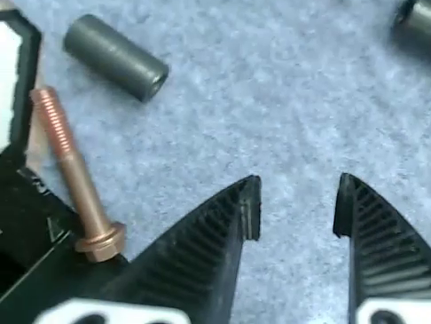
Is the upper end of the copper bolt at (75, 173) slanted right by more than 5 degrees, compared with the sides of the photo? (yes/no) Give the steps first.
Ends: upper (41, 87); lower (109, 258)
Result: No.

